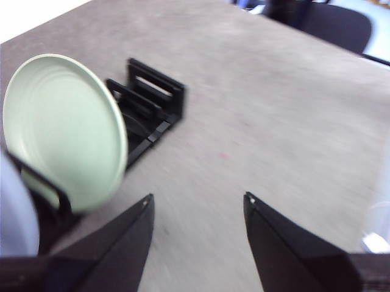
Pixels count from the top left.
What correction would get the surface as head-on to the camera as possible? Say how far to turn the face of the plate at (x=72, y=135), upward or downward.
Turn it 12 degrees up.
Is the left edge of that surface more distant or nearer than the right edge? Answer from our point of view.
More distant.
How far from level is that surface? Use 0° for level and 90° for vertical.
53 degrees.
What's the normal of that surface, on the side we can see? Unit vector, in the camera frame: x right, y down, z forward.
(-0.34, 0.18, -0.92)
